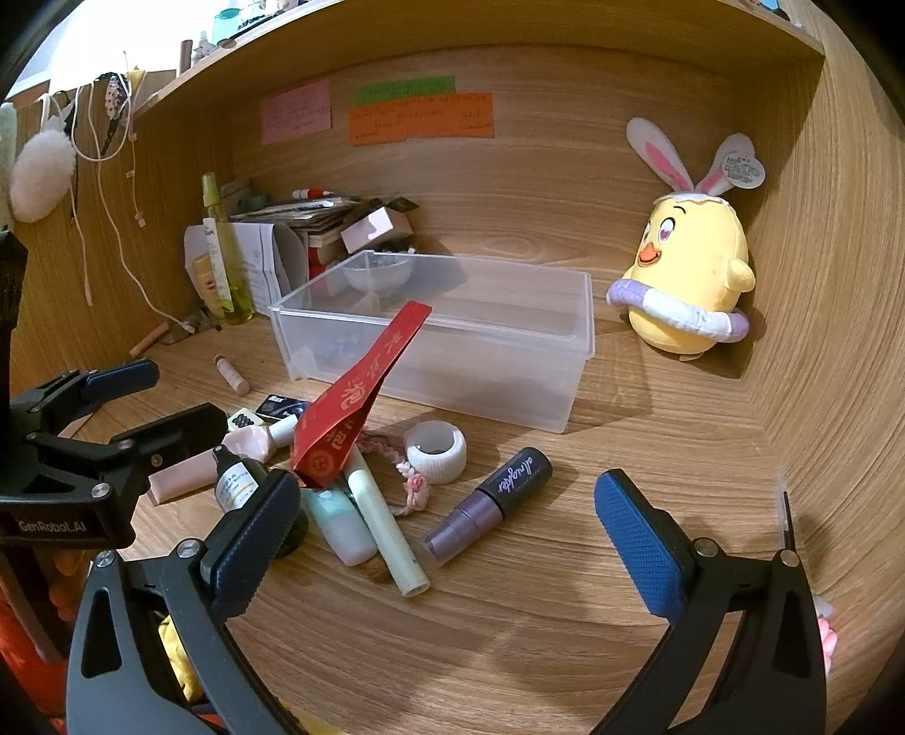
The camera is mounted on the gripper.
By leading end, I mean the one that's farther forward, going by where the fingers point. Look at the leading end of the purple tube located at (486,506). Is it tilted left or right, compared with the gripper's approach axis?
Right

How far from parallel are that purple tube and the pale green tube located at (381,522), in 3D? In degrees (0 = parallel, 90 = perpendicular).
77 degrees

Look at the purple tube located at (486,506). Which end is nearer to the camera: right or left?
Left

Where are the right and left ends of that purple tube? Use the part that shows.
(542,453) and (428,555)

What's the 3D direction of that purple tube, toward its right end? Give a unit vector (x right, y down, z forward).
[0.74, -0.49, 0.47]

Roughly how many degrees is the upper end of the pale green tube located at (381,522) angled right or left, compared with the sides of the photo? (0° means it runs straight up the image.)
Left by 26 degrees

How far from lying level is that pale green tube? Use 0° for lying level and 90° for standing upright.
3 degrees

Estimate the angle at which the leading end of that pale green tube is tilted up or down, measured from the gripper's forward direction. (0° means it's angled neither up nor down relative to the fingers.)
Up by 24 degrees

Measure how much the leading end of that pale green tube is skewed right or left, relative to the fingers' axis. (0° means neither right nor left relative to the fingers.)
Left by 31 degrees

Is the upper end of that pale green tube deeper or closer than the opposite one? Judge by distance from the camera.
Deeper

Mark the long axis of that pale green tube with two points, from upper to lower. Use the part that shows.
(347,448) and (418,594)

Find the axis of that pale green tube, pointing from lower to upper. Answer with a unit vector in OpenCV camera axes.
[-0.49, -0.53, 0.69]

